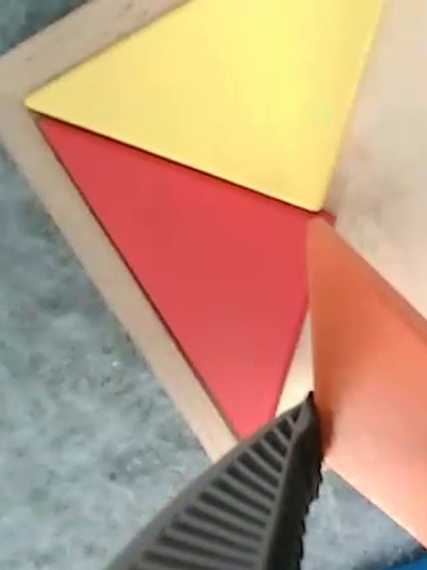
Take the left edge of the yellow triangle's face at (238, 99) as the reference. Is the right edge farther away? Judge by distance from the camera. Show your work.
Normal (right, down, forward): x=-0.30, y=0.41, z=-0.86
Result: No.
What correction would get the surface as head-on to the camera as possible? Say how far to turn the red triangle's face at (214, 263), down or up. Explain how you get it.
Normal (right, down, forward): x=-0.34, y=0.41, z=-0.84
Result: Turn it 24 degrees up.
